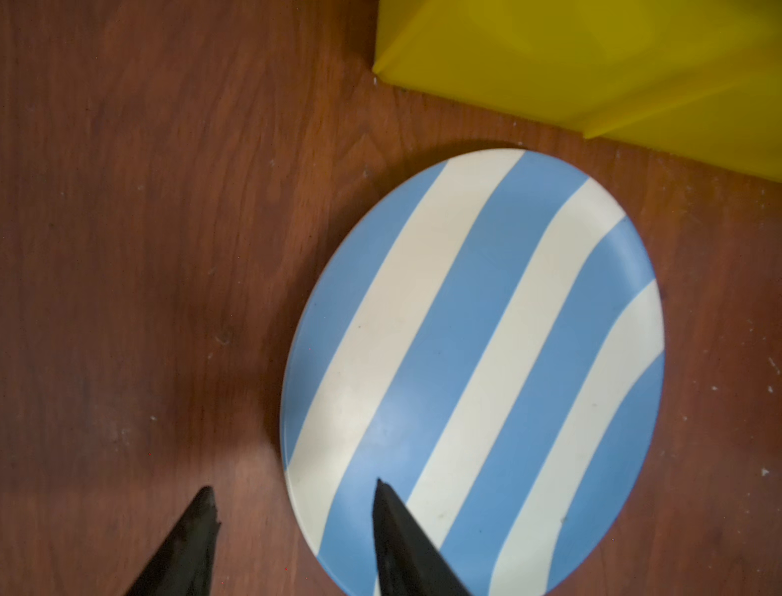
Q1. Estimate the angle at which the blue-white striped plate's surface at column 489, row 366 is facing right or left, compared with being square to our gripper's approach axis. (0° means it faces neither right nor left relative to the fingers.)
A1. 14 degrees right

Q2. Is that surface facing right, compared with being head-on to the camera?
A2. yes

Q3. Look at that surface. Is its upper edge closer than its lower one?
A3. yes

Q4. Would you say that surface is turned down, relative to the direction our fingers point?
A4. no

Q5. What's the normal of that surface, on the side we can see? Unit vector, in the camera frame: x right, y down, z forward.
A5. (0.49, 0.09, -0.87)

